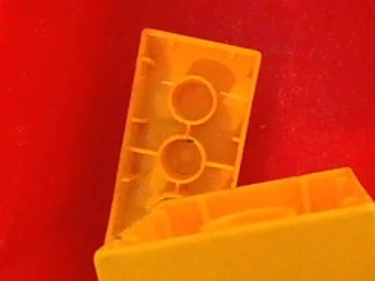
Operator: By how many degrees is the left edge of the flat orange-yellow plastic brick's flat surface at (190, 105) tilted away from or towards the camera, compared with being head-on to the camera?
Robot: away by 5 degrees
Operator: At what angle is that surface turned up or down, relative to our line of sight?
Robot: up by 3 degrees
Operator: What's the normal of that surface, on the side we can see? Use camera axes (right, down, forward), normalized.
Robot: (-0.10, 0.00, -0.99)
